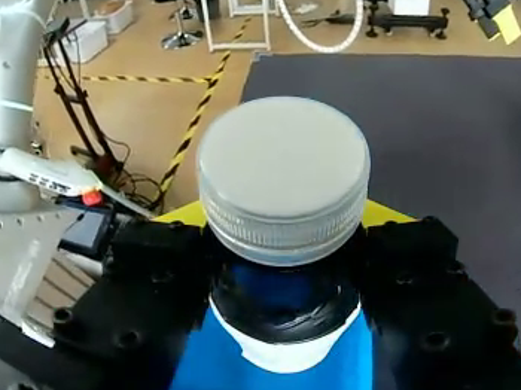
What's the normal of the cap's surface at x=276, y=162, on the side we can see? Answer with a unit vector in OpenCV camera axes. (-0.10, -0.47, -0.88)
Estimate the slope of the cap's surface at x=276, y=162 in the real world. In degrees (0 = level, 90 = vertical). 7 degrees
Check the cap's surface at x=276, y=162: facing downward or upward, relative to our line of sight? up
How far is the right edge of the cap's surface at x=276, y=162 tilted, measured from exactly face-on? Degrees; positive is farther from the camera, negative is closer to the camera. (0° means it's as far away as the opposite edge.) -4
